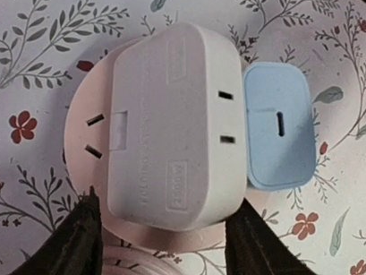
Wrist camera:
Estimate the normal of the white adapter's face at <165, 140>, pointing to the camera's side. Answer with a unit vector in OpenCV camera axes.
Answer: x=-0.61, y=-0.10, z=-0.78
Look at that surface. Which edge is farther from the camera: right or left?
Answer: left
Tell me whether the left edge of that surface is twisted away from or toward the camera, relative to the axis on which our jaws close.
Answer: away
